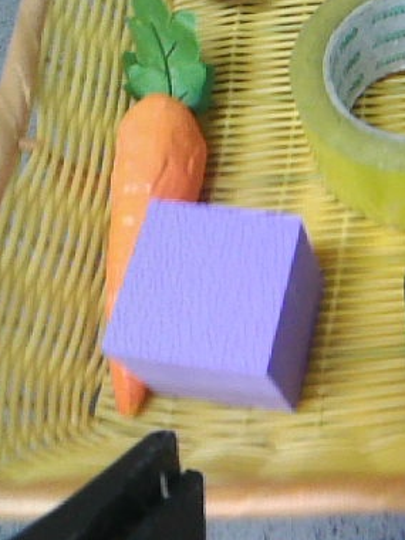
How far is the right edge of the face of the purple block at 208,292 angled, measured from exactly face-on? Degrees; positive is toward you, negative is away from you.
17
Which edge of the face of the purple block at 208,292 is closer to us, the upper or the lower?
The lower edge
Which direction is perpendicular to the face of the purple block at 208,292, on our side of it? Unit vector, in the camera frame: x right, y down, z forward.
(-0.27, -0.42, -0.86)
